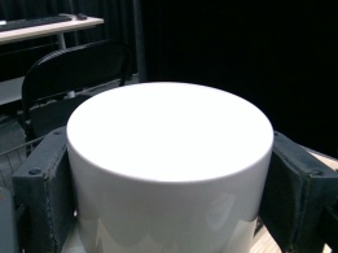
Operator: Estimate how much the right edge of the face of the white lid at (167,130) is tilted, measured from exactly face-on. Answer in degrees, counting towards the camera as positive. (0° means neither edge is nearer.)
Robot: -6
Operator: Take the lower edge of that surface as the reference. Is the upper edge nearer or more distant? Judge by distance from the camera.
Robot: More distant.
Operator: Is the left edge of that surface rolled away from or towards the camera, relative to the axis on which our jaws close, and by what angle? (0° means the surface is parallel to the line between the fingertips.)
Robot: 0°.
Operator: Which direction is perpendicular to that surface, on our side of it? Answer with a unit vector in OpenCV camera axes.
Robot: x=0.06, y=-0.85, z=-0.52
